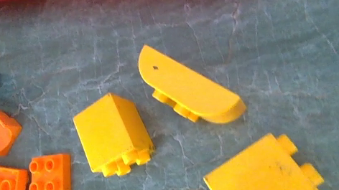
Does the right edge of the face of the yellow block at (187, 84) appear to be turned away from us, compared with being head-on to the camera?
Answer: no
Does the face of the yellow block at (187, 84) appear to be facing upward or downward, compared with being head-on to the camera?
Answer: up
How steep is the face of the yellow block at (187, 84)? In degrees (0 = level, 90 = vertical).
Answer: 1°
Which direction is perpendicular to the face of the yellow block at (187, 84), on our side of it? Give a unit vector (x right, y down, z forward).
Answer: (-0.34, -0.23, -0.91)
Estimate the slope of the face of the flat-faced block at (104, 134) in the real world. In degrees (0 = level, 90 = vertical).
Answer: 1°
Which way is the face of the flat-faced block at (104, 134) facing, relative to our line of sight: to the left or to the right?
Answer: left
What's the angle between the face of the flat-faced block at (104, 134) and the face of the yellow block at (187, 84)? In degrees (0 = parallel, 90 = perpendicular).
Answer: 1°
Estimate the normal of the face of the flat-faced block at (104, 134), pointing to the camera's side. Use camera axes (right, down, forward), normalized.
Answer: (-0.34, -0.22, -0.91)
